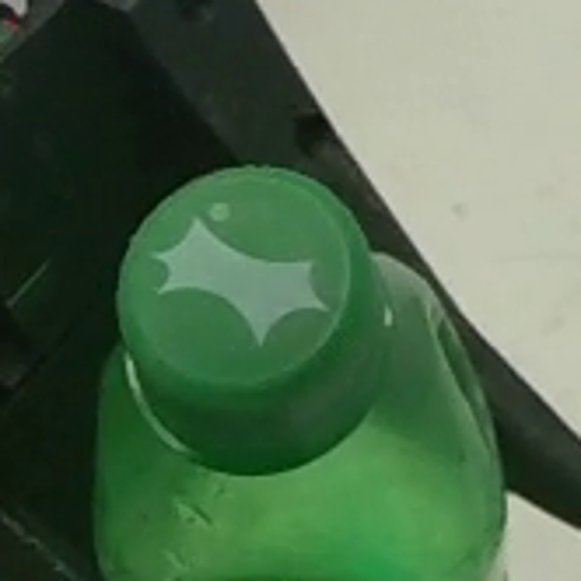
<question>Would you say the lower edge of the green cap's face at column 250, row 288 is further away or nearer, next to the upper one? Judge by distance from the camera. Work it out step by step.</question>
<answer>Normal (right, down, forward): [-0.10, -0.14, -0.98]
Result: Nearer</answer>
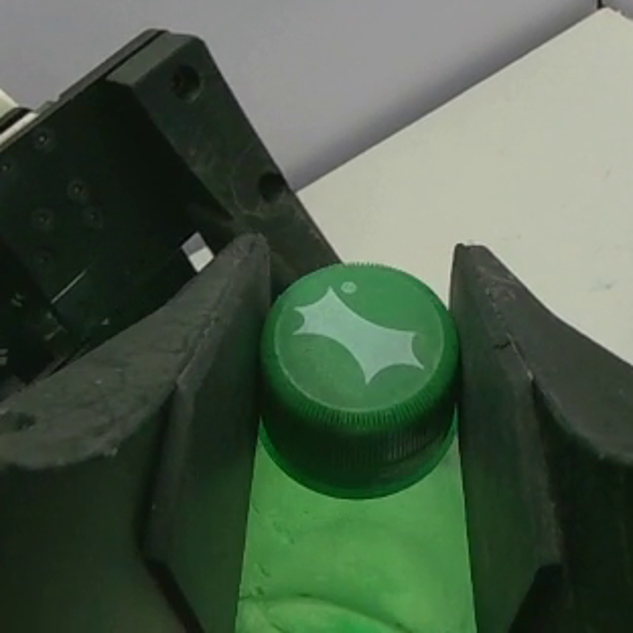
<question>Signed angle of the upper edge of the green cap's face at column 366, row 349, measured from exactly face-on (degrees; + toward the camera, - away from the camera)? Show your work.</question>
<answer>Normal (right, down, forward): [-0.01, -0.58, -0.82]
Result: -33</answer>
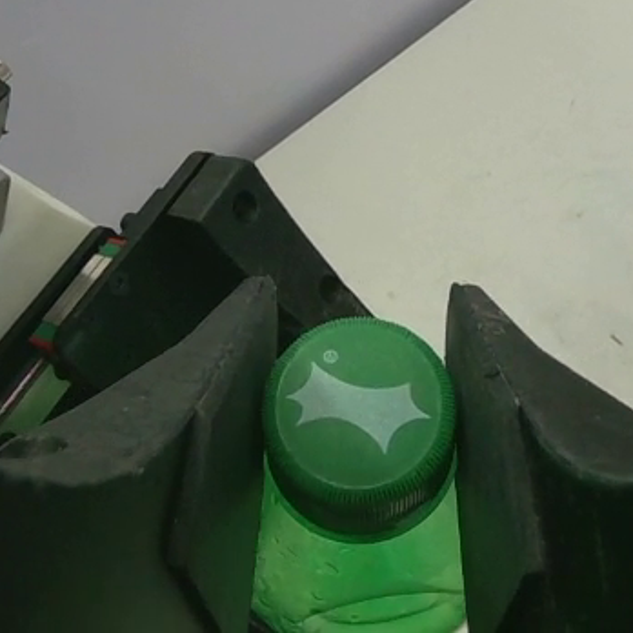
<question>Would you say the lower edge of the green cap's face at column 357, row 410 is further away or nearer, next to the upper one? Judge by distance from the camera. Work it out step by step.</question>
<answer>Normal (right, down, forward): [-0.15, -0.45, -0.88]
Result: Nearer</answer>
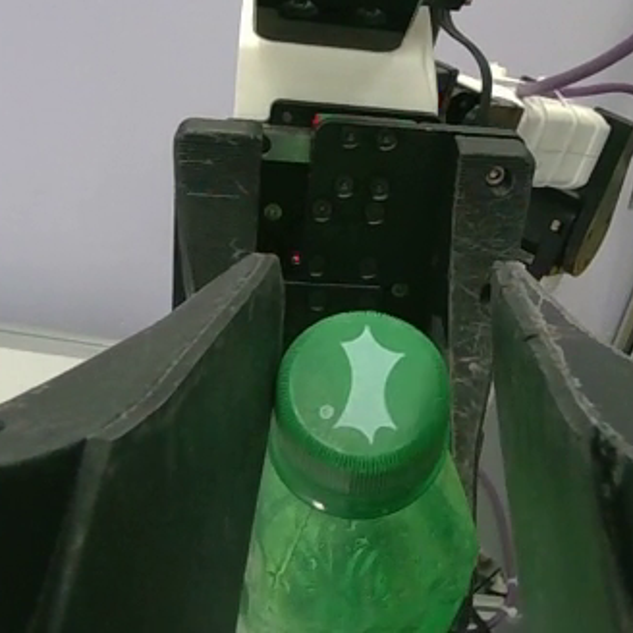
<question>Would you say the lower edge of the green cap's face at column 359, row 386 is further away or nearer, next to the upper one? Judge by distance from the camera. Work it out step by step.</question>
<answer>Normal (right, down, forward): [-0.02, -0.46, -0.89]
Result: Nearer</answer>
